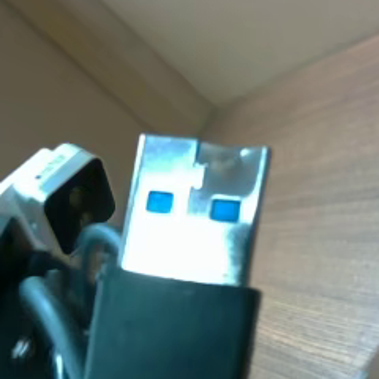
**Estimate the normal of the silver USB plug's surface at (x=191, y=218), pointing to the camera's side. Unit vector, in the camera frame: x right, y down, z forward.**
x=-0.04, y=-0.36, z=-0.93

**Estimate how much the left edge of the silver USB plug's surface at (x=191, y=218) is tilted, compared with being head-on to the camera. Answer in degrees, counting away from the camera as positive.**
2

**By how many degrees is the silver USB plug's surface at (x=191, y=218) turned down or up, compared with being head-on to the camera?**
18 deg up

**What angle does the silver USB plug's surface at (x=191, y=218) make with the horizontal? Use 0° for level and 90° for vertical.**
58 deg

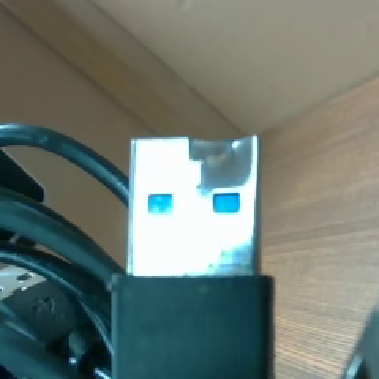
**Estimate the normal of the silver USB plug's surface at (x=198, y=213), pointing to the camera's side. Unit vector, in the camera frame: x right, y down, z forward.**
x=-0.04, y=-0.36, z=-0.93

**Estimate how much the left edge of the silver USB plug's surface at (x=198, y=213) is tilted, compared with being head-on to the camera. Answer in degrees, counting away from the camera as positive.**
2

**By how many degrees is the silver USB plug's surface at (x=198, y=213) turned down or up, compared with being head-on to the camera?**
18 deg up

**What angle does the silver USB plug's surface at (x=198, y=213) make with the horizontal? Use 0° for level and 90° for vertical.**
64 deg

